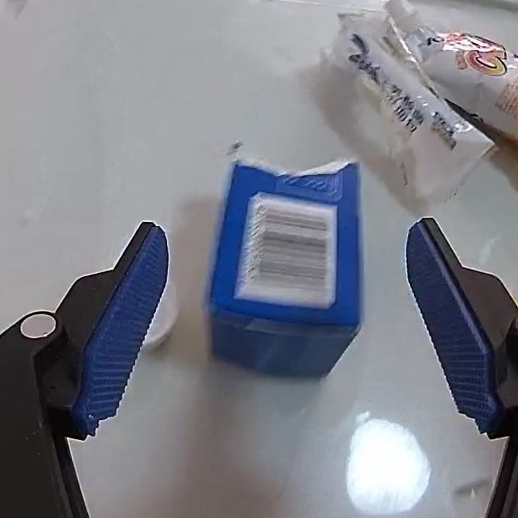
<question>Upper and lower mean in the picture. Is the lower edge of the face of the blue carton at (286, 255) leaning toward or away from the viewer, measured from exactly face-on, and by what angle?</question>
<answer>27° toward the viewer.</answer>
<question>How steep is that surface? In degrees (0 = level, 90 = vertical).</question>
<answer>4°.</answer>
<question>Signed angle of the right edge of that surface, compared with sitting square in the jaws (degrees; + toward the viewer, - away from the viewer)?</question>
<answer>-7</answer>
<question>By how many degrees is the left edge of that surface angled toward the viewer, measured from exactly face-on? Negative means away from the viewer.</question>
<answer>8</answer>
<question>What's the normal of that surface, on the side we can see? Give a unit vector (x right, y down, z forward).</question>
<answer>[0.08, -0.44, -0.89]</answer>
